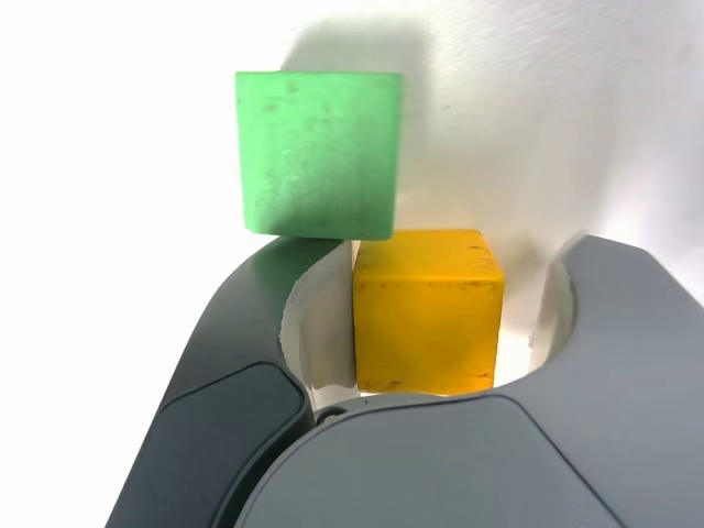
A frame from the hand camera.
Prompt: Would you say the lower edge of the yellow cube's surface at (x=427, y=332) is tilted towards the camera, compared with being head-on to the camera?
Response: no

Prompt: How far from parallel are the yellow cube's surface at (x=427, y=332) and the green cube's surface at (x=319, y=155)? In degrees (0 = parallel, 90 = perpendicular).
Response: 5°

